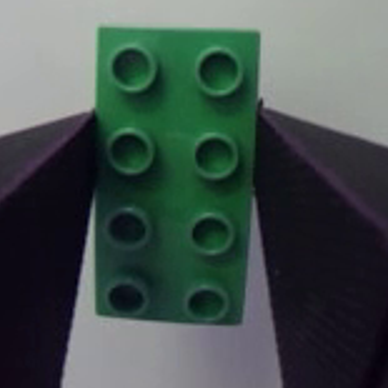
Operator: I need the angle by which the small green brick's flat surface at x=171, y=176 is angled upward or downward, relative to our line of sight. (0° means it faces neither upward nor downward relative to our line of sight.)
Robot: 12 deg down
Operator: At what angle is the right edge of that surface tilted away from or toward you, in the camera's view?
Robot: 6 deg toward
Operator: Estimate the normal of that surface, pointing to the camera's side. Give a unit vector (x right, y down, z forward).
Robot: [-0.06, 0.24, -0.97]
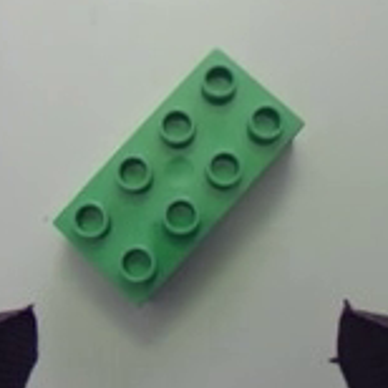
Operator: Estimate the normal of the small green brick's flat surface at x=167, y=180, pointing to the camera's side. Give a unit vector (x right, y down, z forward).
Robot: [0.03, -0.07, -1.00]
